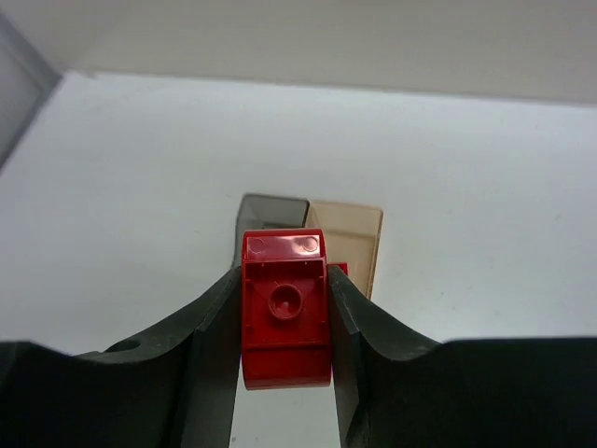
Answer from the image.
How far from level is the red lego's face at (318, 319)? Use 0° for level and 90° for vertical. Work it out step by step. Normal (right, down, forward): [0.00, -0.32, -0.95]
Up: [-0.18, -0.43, -0.88]
Result: 12°
